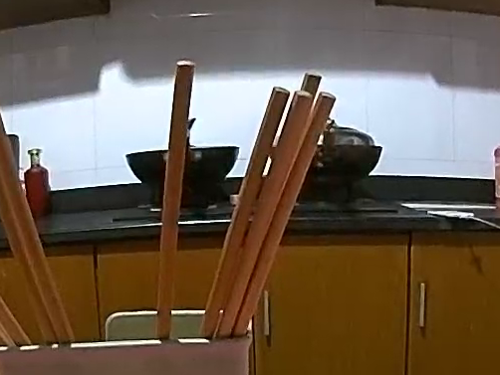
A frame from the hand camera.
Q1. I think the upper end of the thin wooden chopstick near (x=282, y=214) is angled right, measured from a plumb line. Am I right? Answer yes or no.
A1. Yes.

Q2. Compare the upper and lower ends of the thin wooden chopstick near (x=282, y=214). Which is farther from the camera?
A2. Lower.

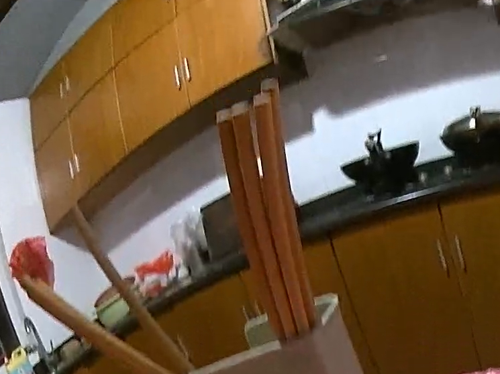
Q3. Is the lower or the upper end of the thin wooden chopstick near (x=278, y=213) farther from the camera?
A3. Lower.

